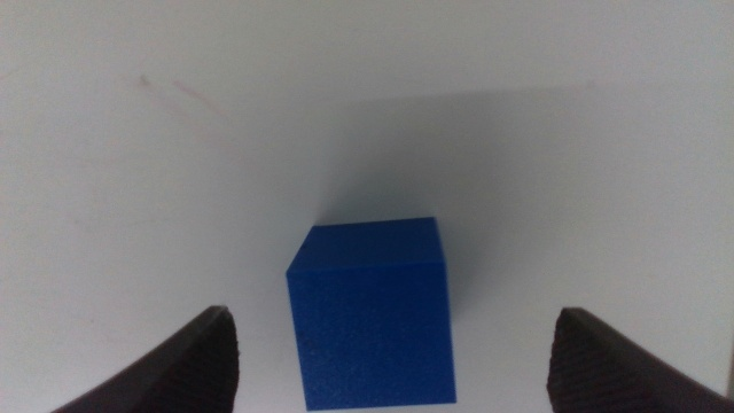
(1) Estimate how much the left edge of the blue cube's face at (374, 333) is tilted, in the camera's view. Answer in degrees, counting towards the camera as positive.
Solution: -4
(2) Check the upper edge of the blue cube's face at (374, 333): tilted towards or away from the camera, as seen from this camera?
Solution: Towards
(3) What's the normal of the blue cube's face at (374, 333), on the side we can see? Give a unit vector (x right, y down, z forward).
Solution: [-0.07, 0.21, -0.97]
